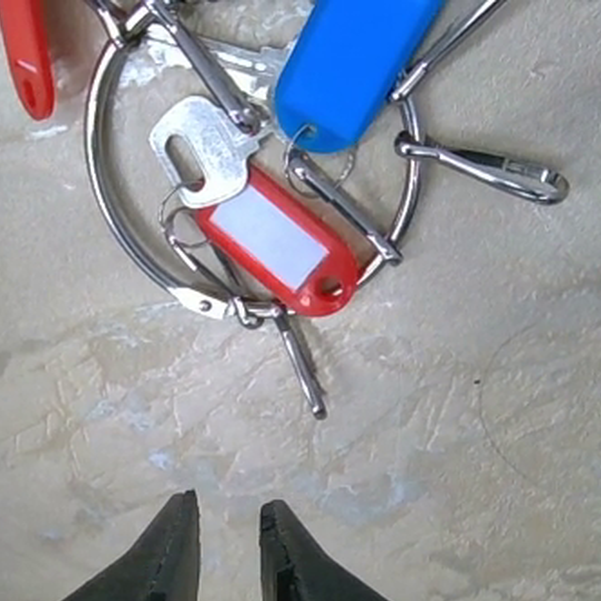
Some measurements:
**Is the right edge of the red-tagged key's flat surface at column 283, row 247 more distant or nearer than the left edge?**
nearer

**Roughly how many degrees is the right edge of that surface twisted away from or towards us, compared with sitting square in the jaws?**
18 degrees towards

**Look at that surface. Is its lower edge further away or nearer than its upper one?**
further away

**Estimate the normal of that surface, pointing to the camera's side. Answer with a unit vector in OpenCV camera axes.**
(-0.23, 0.27, -0.94)

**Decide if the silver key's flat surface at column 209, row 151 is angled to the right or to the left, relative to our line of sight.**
left

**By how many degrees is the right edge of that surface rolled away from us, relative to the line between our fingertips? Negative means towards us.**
-18

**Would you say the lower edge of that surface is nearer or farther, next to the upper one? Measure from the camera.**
farther

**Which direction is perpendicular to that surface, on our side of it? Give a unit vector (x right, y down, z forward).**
(-0.24, 0.35, -0.91)

